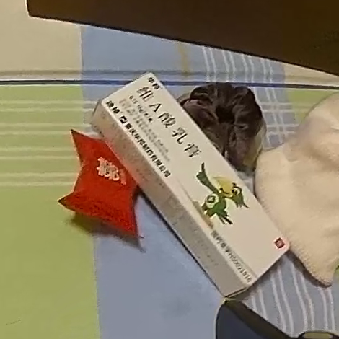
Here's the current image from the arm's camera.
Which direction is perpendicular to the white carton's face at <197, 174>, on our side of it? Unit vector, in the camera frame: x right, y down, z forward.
(0.34, -0.40, -0.85)
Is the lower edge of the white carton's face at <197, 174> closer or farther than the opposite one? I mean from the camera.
Closer
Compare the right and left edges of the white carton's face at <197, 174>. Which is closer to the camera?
Left
